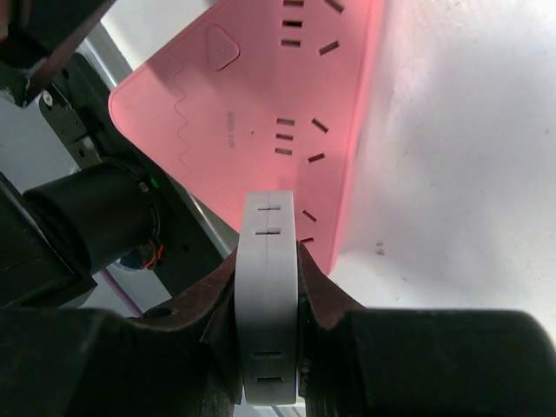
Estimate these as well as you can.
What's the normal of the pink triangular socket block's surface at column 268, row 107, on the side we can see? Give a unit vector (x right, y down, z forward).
(-0.31, 0.46, -0.83)

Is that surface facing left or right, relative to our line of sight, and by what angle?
20° left

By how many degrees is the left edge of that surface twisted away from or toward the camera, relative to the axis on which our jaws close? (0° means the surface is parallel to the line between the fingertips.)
16° away from the camera

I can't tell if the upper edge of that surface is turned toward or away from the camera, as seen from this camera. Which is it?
toward the camera

